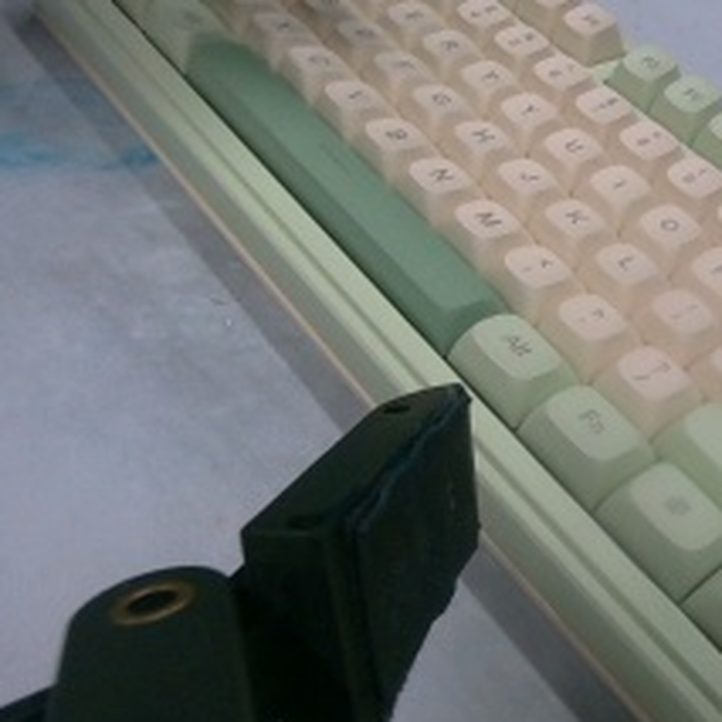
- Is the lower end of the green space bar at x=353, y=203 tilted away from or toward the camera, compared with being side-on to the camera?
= toward
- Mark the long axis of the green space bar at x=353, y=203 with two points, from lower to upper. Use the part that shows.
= x=480, y=330 and x=195, y=44
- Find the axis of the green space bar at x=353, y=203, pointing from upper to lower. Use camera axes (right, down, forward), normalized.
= x=0.50, y=0.61, z=-0.61
